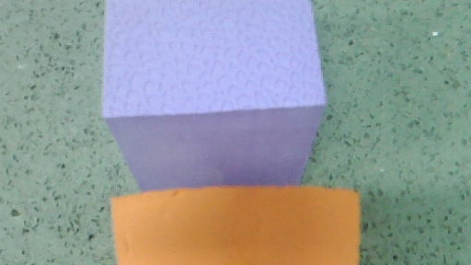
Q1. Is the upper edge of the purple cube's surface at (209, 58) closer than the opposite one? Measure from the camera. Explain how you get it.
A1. Normal (right, down, forward): x=-0.02, y=-0.49, z=-0.87
Result: Nope

